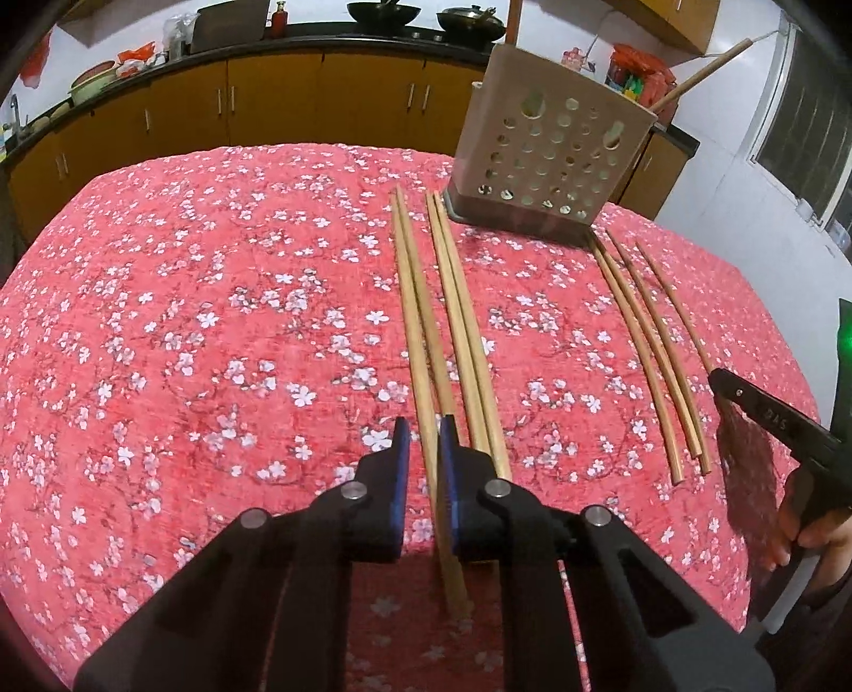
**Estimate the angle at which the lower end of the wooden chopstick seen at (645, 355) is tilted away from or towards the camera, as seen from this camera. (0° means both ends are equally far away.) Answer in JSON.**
{"direction": "towards", "degrees": 36}

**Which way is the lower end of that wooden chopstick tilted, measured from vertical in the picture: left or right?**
right

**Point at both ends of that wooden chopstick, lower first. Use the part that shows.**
(677, 484) and (590, 234)

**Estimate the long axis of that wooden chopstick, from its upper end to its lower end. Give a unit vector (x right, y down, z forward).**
[-0.08, 0.78, -0.62]

